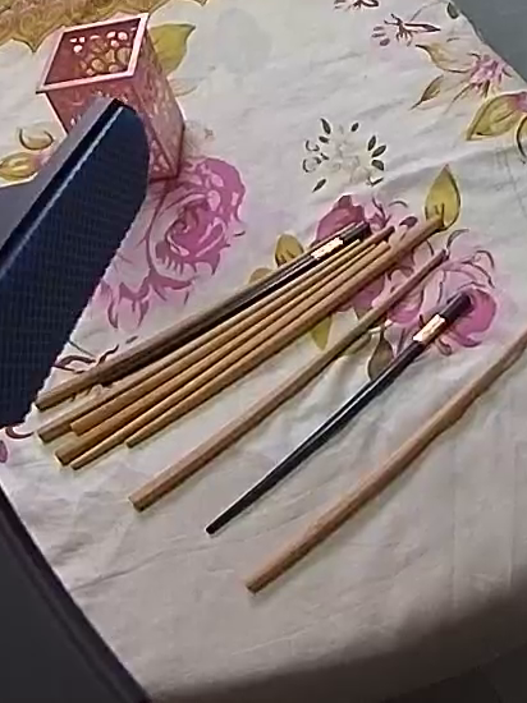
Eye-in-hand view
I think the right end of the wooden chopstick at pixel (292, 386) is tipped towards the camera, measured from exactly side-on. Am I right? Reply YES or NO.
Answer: NO
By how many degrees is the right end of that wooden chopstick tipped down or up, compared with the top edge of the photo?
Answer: Up by 39 degrees
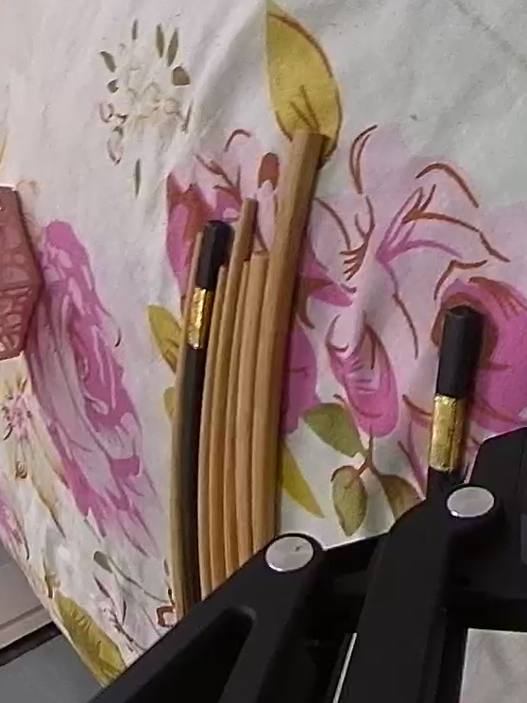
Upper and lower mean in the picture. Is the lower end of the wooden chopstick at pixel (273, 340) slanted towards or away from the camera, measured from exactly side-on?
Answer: Away
